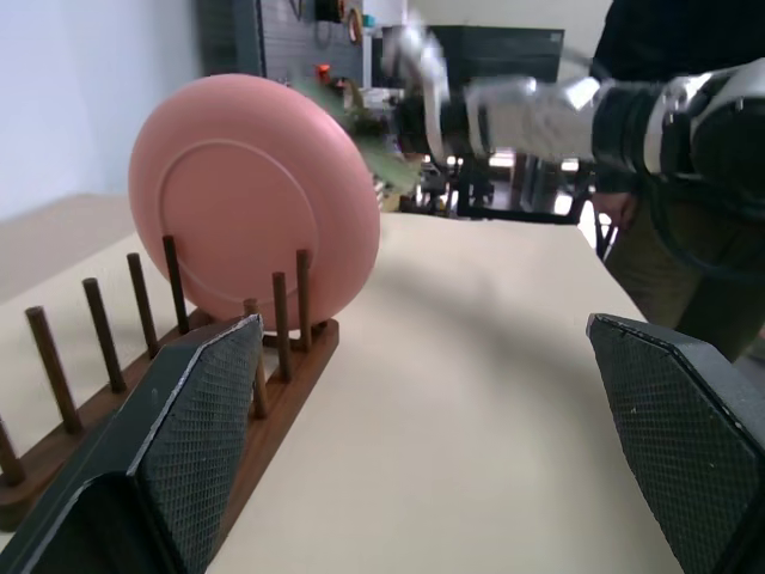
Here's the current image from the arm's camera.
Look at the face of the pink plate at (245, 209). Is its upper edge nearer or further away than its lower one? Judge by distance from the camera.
nearer
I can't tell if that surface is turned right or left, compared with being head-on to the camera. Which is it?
left
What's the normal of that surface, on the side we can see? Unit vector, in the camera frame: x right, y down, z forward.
x=-0.21, y=0.44, z=-0.87
